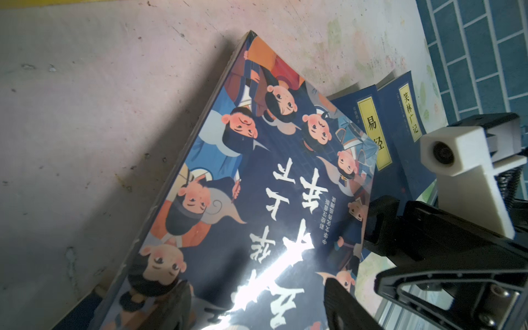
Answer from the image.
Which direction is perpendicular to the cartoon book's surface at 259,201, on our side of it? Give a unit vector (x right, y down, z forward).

x=0.50, y=-0.22, z=-0.84

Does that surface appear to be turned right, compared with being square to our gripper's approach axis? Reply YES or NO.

YES

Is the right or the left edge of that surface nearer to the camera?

The left edge.

